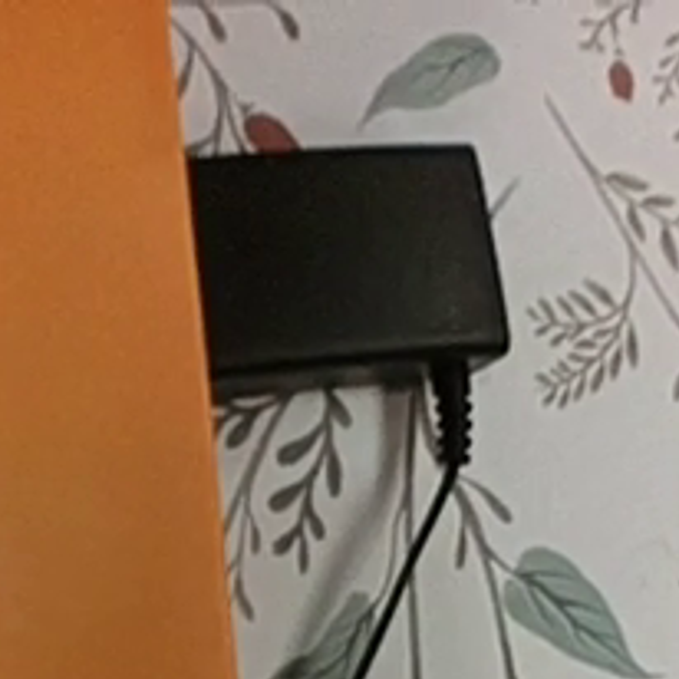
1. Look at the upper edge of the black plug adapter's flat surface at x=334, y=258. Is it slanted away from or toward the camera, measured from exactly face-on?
Away
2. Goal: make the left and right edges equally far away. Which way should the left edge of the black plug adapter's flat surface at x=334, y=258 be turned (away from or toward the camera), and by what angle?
Turn it away from the camera by 15°
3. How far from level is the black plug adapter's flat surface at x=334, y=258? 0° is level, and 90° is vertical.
1°
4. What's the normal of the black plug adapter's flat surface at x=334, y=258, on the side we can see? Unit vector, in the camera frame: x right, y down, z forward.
[0.25, -0.21, -0.95]
